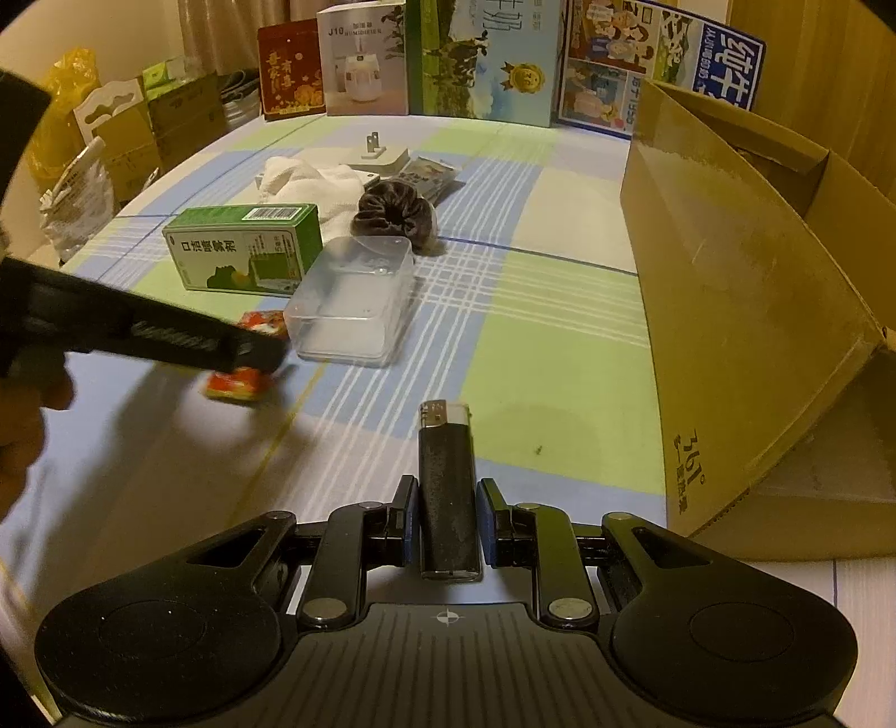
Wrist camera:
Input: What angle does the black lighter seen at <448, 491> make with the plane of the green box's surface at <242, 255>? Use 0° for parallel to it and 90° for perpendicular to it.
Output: 77 degrees
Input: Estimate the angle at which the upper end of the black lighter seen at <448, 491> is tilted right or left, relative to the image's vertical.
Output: 3 degrees left
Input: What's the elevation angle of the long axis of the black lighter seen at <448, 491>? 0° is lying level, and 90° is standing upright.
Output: 2 degrees
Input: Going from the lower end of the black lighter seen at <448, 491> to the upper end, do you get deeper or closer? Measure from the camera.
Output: deeper
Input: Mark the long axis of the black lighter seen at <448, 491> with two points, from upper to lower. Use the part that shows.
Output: <443, 399> and <453, 581>
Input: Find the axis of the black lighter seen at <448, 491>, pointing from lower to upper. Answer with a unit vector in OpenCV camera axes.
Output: [-0.05, -0.72, 0.69]
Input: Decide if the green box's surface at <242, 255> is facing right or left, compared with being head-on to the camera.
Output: left
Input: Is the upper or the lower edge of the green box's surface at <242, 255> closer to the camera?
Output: the upper edge
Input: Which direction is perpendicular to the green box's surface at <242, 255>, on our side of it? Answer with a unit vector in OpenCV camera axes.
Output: [-0.18, 0.69, -0.70]
